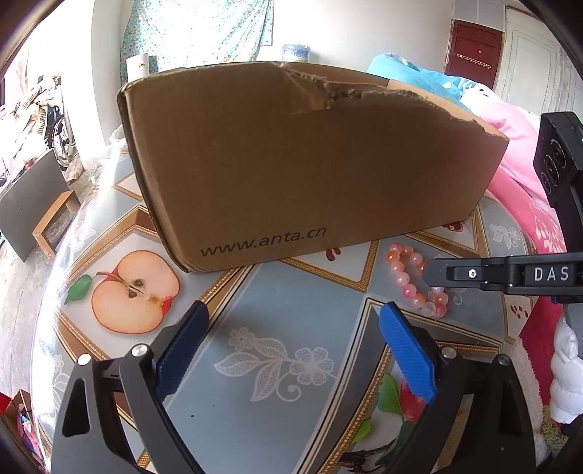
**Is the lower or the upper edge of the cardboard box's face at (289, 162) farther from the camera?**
lower

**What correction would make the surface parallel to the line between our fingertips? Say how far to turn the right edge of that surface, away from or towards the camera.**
turn it 17 deg towards the camera

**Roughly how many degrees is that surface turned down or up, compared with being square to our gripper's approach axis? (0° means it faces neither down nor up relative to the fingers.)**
36 deg down

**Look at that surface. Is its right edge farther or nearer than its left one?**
farther

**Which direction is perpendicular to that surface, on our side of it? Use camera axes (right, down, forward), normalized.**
x=0.29, y=0.72, z=-0.62

